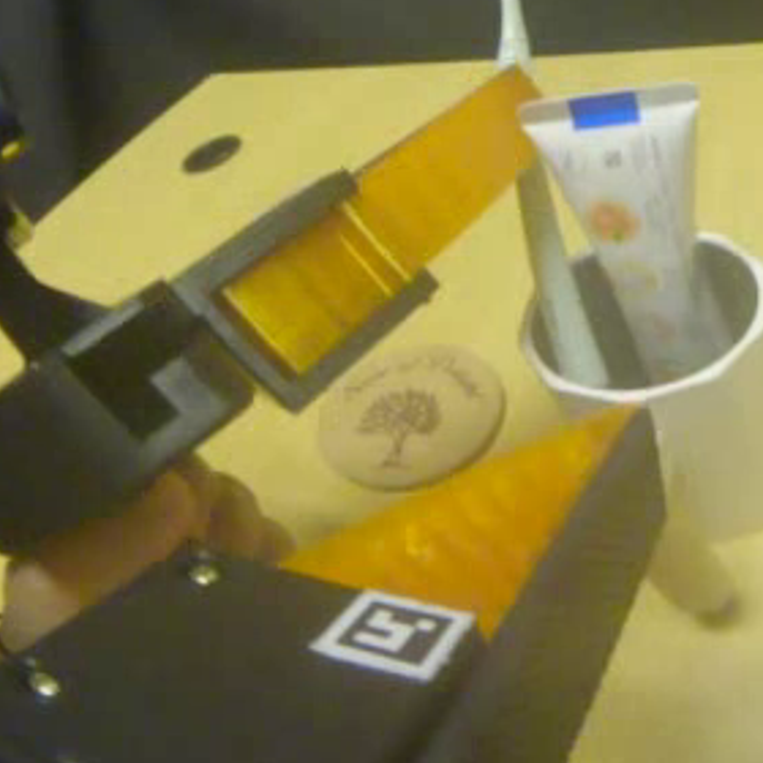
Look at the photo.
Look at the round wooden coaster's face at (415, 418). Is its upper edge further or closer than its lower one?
further

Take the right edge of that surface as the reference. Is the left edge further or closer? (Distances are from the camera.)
further

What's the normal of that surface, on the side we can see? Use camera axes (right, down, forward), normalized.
(-0.44, -0.60, -0.66)

